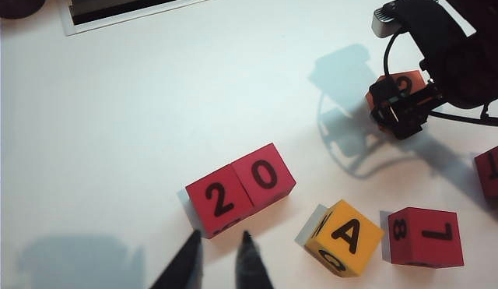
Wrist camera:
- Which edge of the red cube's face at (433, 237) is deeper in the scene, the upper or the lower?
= Upper.
